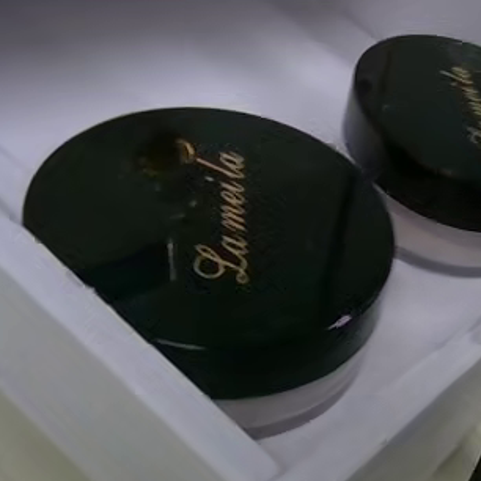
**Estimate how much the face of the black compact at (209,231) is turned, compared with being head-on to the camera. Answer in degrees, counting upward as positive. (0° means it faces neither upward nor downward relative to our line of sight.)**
39

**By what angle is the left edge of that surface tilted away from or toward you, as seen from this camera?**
Toward me by 2 deg

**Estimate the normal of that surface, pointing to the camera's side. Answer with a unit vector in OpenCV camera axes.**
(0.07, -0.62, -0.78)

